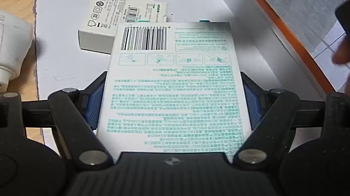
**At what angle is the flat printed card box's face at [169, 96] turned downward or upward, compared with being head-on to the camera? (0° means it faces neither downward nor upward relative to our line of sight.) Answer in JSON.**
{"direction": "up", "degrees": 33}

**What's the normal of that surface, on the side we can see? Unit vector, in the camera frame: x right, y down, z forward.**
[0.01, -0.54, -0.84]

